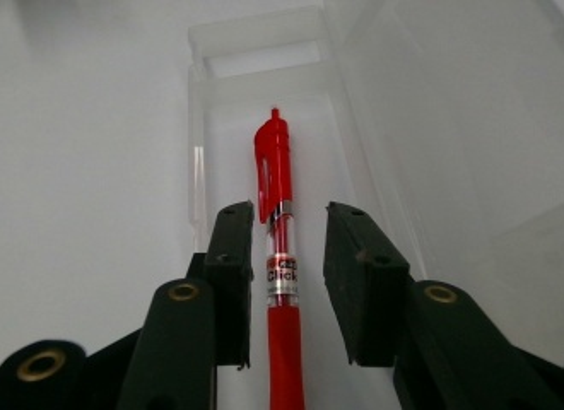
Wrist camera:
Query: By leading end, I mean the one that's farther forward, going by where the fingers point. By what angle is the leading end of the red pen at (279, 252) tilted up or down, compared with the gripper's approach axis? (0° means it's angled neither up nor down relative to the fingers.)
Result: Up by 44 degrees
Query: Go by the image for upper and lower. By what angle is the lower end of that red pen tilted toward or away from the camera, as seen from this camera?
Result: Toward the camera by 25 degrees
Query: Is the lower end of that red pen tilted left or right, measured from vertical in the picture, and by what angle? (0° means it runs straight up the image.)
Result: Right by 4 degrees
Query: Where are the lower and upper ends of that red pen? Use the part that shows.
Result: (289, 409) and (269, 108)
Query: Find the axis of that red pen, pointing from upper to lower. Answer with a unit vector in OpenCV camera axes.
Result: x=0.07, y=0.88, z=-0.48
